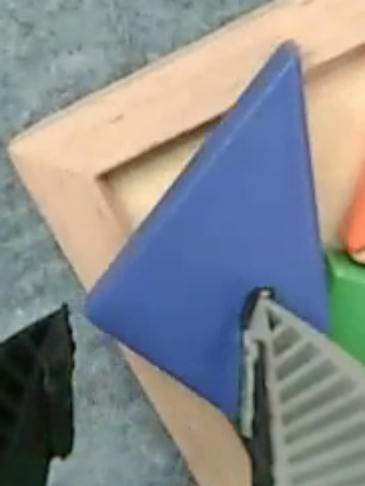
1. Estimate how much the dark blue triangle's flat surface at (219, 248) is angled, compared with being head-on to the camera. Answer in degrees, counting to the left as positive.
-4
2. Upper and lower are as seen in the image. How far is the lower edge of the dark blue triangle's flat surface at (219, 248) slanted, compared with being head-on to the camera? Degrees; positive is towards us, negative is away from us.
-19
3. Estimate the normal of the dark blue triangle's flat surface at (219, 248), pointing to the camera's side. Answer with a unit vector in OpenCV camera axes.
[0.03, 0.33, -0.94]
